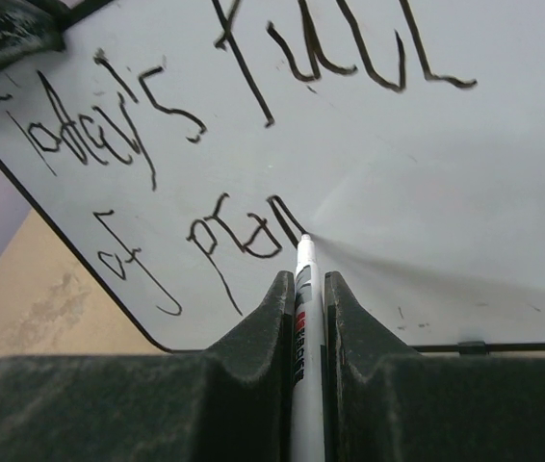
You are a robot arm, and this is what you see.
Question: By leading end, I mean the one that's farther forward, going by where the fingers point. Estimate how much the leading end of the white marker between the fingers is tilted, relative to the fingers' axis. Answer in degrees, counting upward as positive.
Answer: -27

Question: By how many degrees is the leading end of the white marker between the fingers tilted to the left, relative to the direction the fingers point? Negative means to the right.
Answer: 1

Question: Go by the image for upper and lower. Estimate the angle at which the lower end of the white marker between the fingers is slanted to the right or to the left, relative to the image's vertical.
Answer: 0°

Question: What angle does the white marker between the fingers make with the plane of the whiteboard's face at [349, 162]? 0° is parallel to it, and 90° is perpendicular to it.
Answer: 64°

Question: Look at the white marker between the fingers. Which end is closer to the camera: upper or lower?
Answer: the lower end

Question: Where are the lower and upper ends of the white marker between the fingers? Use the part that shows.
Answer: [309, 461] and [308, 235]

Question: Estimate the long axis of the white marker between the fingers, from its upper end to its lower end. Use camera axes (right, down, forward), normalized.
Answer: x=-0.08, y=0.33, z=-0.94

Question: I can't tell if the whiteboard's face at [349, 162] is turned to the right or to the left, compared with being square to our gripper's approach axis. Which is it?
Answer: to the left

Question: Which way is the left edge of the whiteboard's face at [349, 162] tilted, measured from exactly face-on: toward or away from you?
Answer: away from me

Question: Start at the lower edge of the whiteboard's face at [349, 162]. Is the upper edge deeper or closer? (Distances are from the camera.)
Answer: closer

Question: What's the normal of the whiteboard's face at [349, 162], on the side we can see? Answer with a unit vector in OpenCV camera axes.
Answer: x=-0.37, y=0.59, z=-0.72

